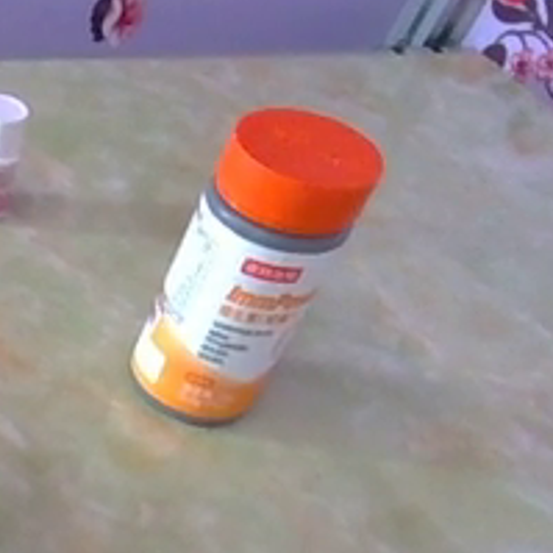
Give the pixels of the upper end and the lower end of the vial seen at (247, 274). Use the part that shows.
(325, 117) and (177, 416)
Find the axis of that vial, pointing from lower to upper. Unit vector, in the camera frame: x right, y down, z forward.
(0.36, -0.80, -0.47)
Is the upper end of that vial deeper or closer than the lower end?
closer
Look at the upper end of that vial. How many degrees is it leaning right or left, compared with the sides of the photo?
right by 26°
